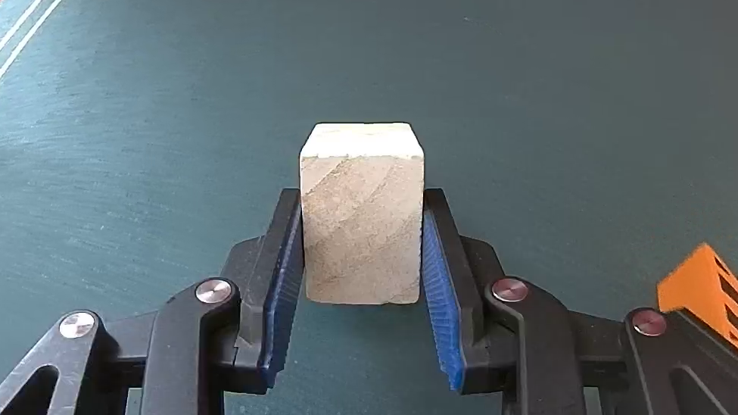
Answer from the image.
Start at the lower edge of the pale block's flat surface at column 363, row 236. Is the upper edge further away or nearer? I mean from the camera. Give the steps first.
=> Normal (right, down, forward): [0.00, 0.37, -0.93]
Result: Nearer.
